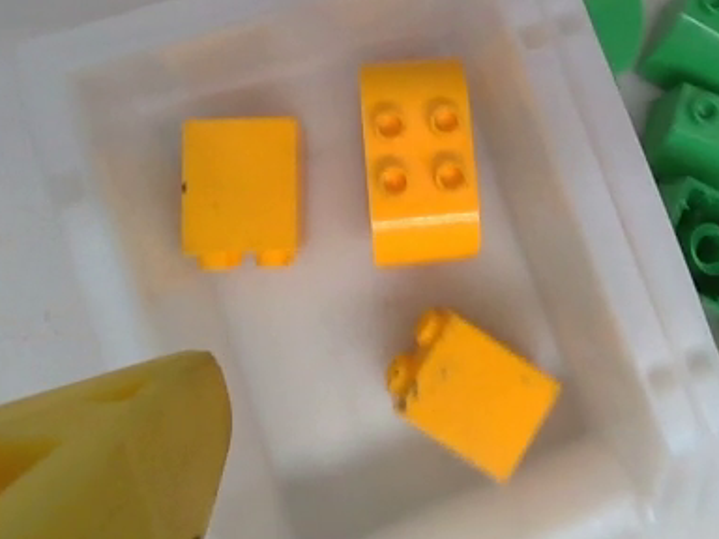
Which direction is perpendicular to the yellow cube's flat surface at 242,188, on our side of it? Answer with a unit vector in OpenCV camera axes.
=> x=-0.02, y=0.08, z=-1.00
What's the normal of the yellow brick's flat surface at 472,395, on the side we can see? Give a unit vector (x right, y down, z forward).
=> x=-0.03, y=0.06, z=-1.00
